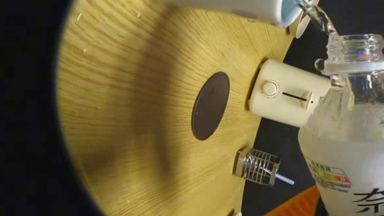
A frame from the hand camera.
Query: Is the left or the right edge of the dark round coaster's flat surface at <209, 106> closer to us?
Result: The left edge
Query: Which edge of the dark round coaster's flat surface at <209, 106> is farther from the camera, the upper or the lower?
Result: The lower edge
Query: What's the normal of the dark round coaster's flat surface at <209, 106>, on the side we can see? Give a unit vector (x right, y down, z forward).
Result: x=0.78, y=0.33, z=-0.53
